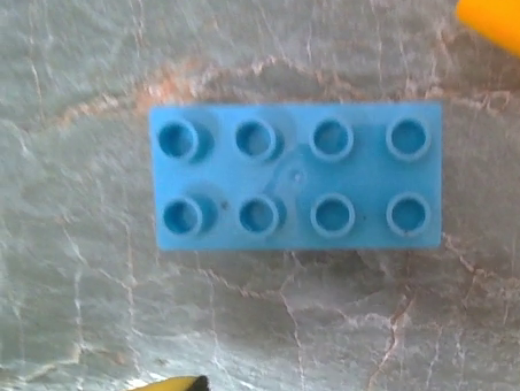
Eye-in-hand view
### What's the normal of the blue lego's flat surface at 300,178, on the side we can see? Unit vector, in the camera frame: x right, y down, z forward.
[-0.19, 0.03, -0.98]

